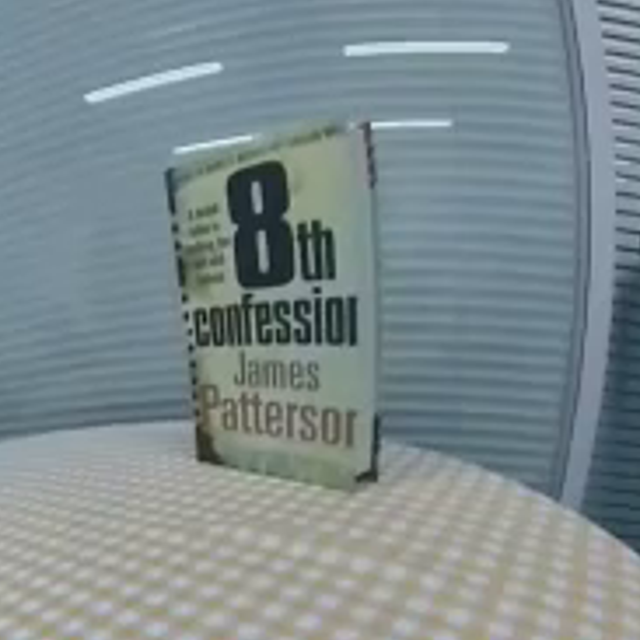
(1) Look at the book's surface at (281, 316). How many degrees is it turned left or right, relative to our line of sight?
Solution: 38 degrees left
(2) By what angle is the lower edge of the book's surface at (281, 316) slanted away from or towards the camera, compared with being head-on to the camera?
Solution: 4 degrees away
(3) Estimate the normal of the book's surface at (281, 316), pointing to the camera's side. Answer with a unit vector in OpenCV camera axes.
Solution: x=-0.56, y=0.05, z=-0.82
